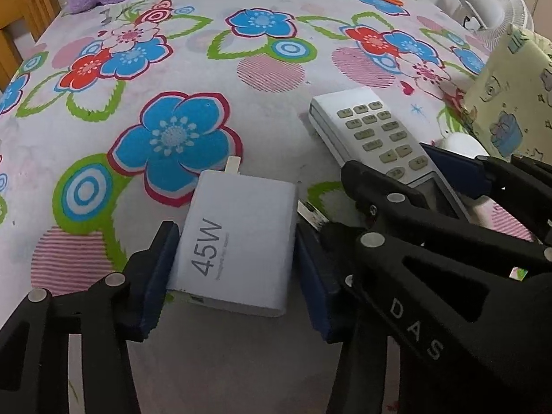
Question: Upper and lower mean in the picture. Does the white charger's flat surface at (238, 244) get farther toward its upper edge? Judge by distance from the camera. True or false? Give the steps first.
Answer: Normal (right, down, forward): [0.10, -0.46, -0.88]
Result: true

